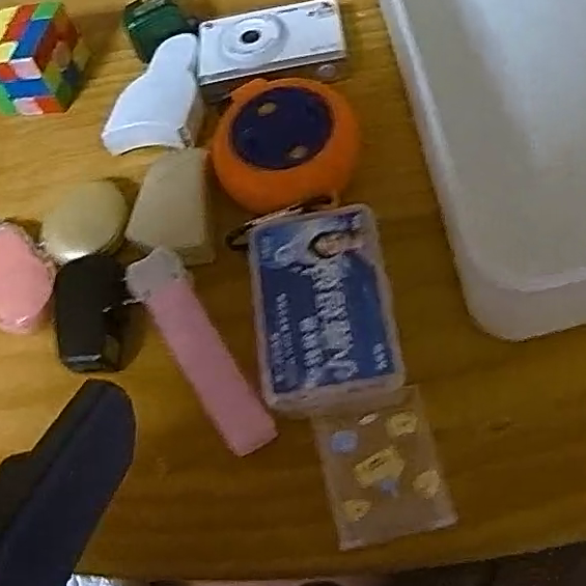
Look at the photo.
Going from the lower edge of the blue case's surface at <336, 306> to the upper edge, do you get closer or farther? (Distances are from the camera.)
Farther
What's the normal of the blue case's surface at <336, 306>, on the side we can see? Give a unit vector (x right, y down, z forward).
x=-0.18, y=-0.38, z=-0.90
